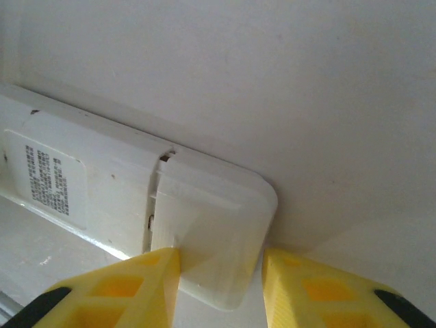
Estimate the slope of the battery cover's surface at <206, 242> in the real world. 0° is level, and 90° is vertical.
10 deg

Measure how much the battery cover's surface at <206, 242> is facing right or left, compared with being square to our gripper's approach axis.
14 deg left

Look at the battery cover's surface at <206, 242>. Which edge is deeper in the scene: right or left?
left

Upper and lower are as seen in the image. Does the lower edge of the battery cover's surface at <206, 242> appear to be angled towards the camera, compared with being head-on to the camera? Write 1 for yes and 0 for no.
0

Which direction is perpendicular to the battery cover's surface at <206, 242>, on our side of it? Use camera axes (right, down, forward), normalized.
x=-0.24, y=0.39, z=-0.89

